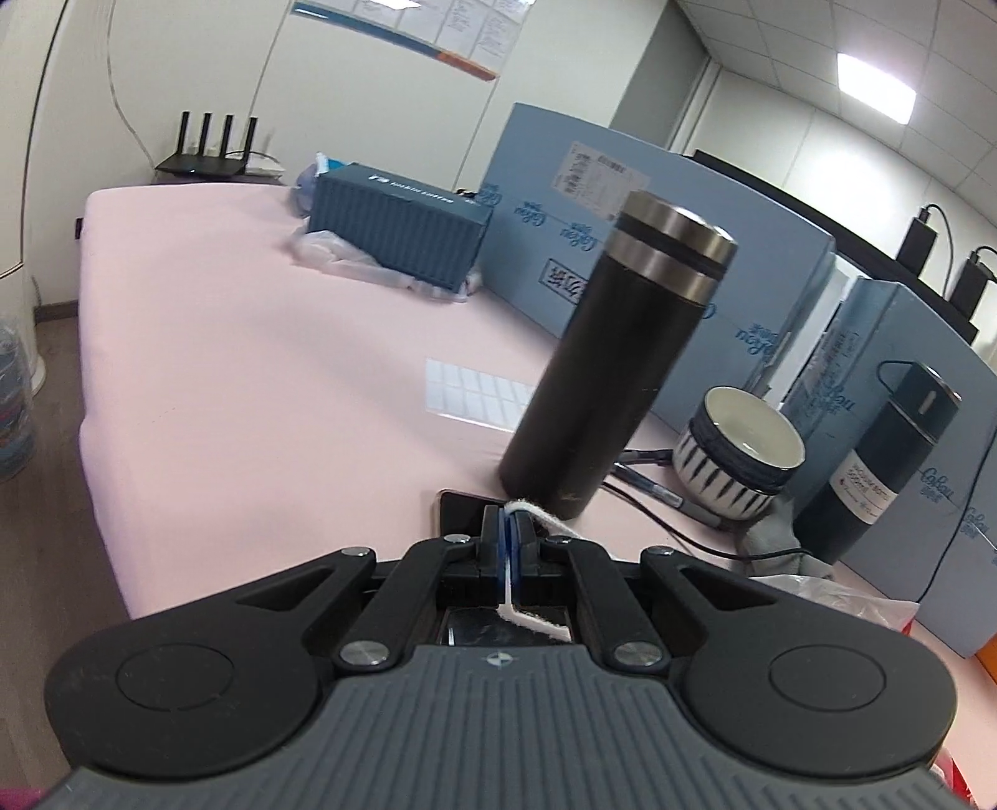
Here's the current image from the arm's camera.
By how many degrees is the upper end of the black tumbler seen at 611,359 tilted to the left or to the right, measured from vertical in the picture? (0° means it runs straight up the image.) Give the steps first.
Ends: upper 683,208; lower 532,508
Result: 27° to the right

